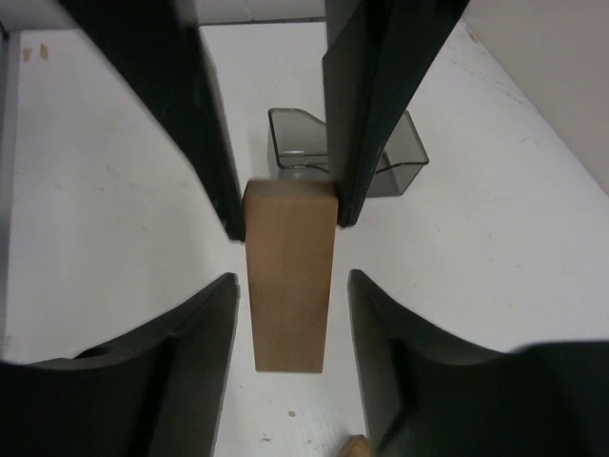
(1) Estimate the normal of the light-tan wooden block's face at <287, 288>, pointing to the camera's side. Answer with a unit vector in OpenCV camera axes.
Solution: (0.02, 0.57, -0.82)
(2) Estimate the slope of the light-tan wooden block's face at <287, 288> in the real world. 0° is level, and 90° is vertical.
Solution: 66 degrees
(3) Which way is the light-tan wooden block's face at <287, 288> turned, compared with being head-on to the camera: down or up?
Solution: down
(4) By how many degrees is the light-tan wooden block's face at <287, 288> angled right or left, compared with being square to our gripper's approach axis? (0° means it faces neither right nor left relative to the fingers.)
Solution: 1 degree right
